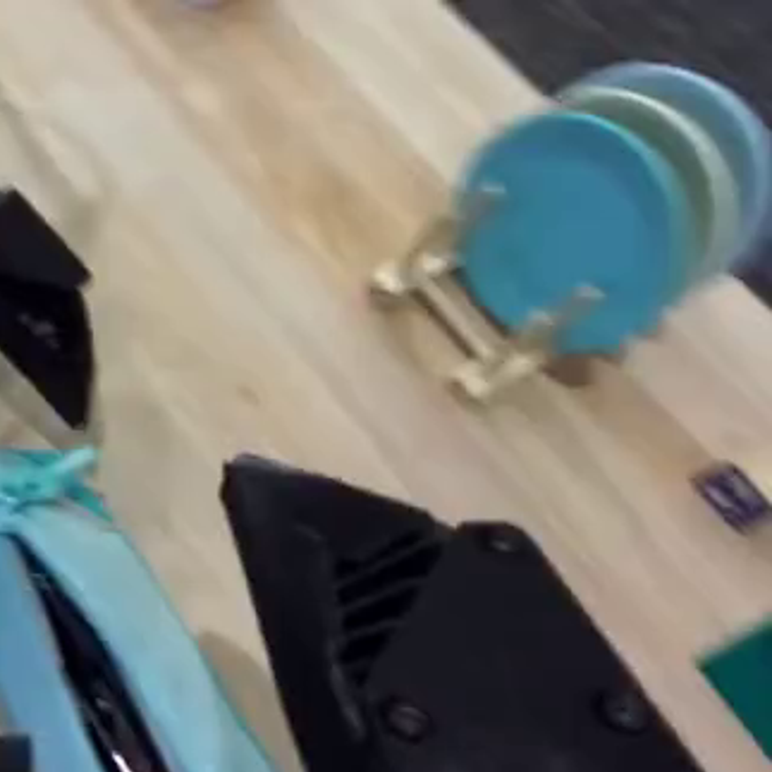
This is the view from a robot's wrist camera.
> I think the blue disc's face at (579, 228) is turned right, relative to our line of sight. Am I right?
nope
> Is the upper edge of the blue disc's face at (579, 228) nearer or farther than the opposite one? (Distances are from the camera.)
nearer
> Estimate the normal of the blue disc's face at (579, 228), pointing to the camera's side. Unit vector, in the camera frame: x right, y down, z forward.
[-0.71, 0.34, -0.61]
